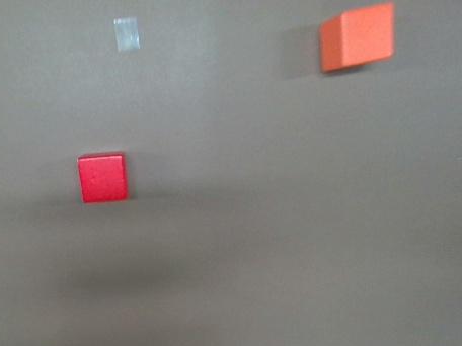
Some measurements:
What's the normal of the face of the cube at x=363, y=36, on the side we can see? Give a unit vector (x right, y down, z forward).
[0.24, 0.13, -0.96]
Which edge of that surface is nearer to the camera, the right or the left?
The left edge
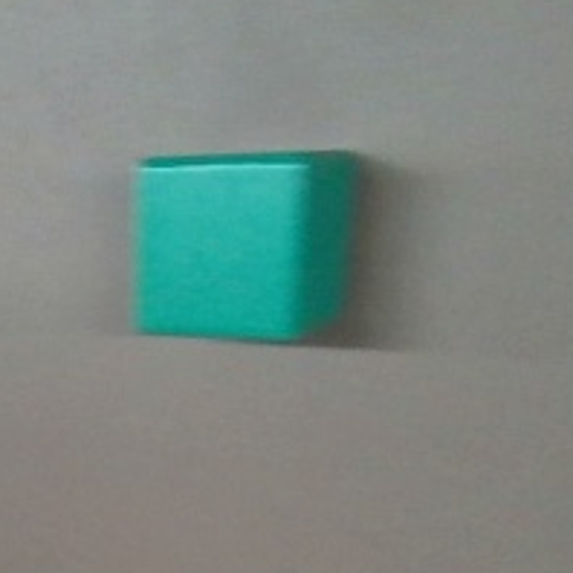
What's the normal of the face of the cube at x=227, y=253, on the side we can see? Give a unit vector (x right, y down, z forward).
[-0.28, 0.09, -0.95]
